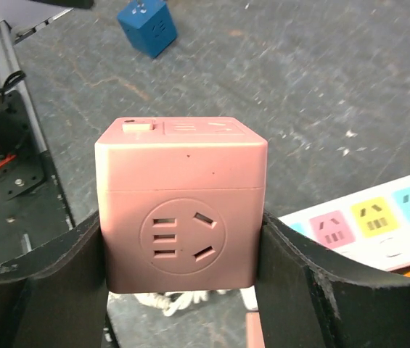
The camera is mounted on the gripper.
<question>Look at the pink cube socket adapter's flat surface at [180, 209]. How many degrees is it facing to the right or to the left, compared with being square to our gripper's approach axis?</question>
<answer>5 deg to the right</answer>
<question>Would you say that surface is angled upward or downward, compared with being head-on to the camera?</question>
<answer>downward</answer>
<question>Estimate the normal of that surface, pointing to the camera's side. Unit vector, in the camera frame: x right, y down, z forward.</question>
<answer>x=0.13, y=0.29, z=-0.95</answer>
